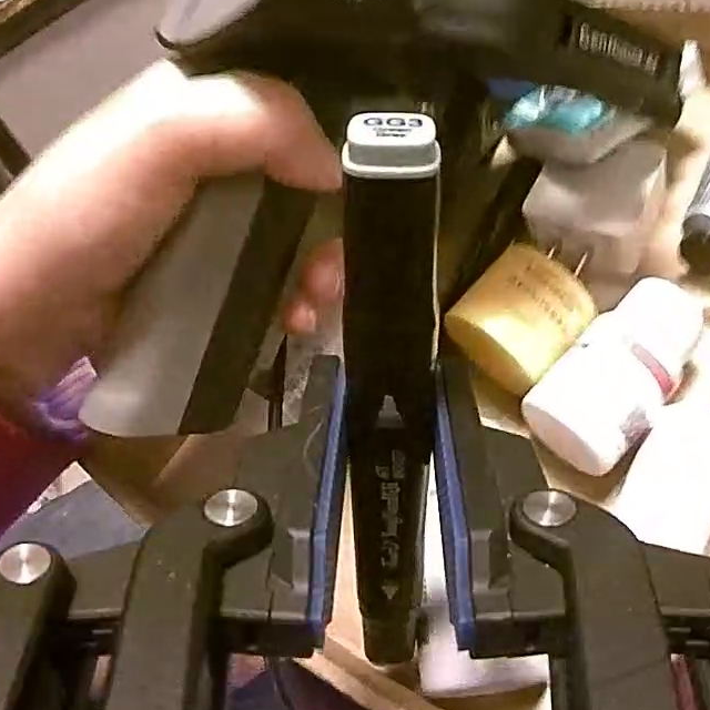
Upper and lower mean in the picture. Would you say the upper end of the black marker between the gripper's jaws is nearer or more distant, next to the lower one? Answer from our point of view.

Nearer.

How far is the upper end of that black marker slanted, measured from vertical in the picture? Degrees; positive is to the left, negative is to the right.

0

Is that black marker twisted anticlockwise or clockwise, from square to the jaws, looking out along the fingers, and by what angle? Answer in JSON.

{"direction": "none", "degrees": 0}

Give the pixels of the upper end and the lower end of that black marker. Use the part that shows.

[390, 110] and [391, 664]

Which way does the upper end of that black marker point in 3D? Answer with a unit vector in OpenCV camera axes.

[-0.03, -0.84, -0.55]

